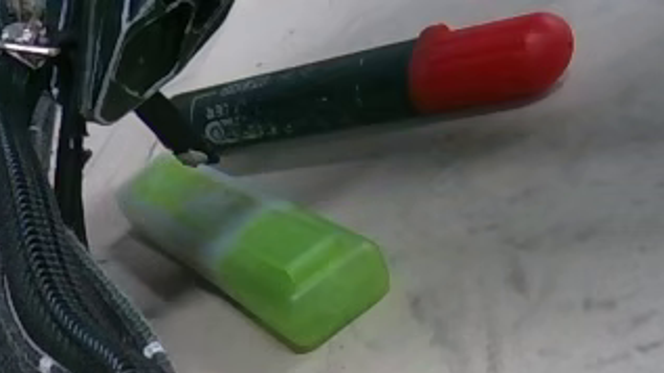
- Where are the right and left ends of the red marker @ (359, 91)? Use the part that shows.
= (573, 46) and (176, 128)
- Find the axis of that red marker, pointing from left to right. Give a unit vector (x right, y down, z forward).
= x=0.81, y=-0.04, z=-0.59
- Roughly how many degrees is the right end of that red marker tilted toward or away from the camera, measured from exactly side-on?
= 36 degrees toward
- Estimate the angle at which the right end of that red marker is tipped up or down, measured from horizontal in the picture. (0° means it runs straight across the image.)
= 12 degrees up
